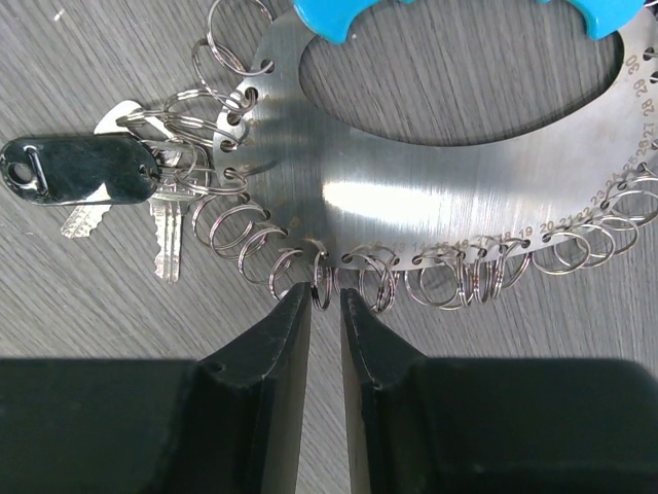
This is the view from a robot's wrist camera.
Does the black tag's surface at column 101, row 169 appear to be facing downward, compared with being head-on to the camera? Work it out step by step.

Normal (right, down, forward): x=0.14, y=0.42, z=-0.90
Result: yes

